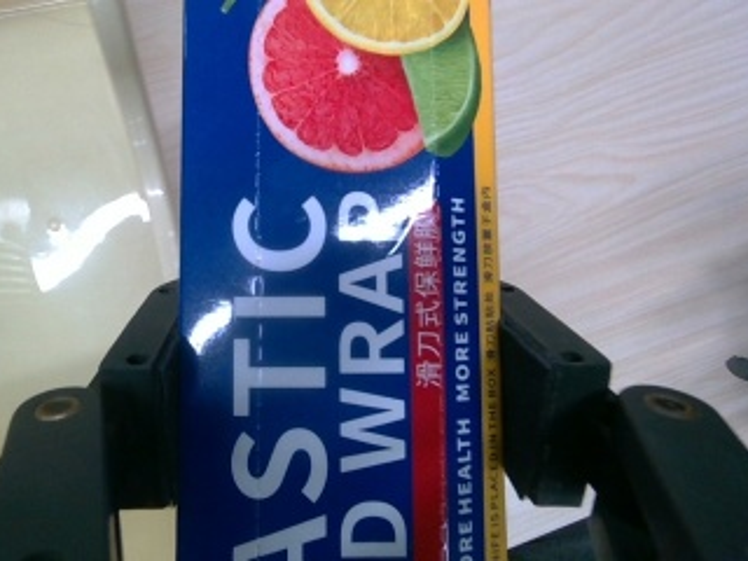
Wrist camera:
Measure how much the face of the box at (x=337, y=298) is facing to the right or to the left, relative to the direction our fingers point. right by 3°
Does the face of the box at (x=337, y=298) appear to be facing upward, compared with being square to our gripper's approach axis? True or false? true
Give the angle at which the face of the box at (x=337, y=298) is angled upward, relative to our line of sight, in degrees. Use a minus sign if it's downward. 2
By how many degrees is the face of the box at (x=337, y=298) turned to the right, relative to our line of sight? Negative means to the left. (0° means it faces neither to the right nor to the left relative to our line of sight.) 8
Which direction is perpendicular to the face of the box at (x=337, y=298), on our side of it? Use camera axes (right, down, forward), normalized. x=0.22, y=-0.07, z=-0.97
